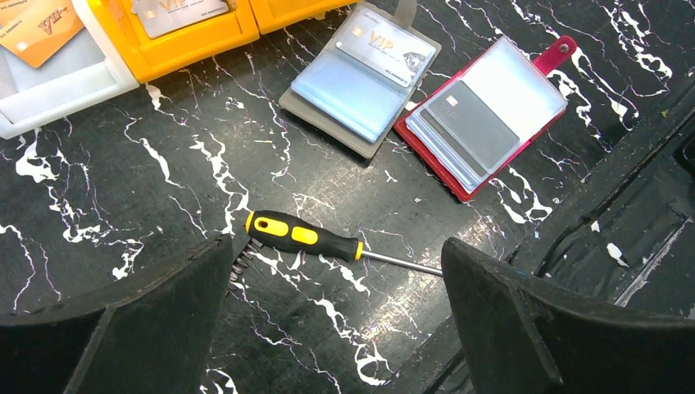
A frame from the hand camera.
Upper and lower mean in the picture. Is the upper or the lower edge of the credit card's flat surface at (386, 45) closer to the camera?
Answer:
the lower edge
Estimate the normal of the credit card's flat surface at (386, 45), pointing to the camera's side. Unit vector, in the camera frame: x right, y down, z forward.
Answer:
(0.08, -0.22, -0.97)
